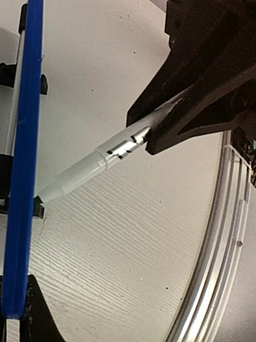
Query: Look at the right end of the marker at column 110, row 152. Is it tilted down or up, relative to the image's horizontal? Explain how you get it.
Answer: Ends: right column 182, row 97; left column 36, row 203
Result: Up
